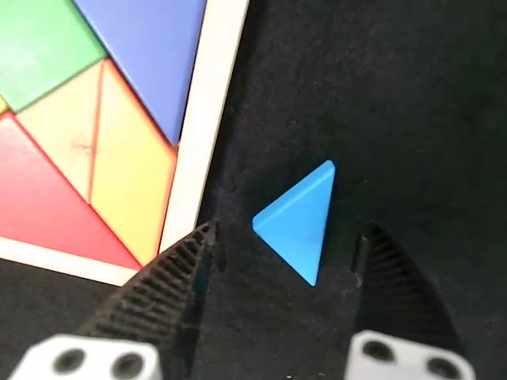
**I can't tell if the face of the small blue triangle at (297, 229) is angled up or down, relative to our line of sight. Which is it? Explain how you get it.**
Normal (right, down, forward): (0.00, 0.40, -0.92)
Result: Down.

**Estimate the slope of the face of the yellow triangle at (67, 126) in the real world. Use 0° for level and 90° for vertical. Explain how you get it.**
Normal (right, down, forward): (-0.03, 0.41, -0.91)
Up: (-0.01, 0.43, -0.90)
Result: 2 deg.

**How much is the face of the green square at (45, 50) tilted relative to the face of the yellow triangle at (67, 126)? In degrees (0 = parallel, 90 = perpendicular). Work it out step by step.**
Normal (right, down, forward): (-0.03, 0.40, -0.92)
Other normal: (-0.03, 0.41, -0.91)
Result: 0 deg.

